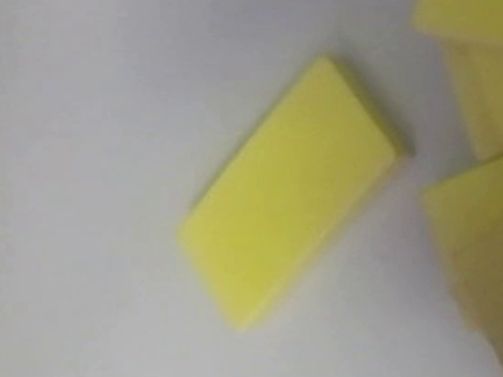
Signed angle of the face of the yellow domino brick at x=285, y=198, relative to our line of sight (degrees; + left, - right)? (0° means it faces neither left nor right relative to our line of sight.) 35
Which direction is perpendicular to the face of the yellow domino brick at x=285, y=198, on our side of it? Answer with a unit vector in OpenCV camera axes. [-0.61, -0.01, -0.79]
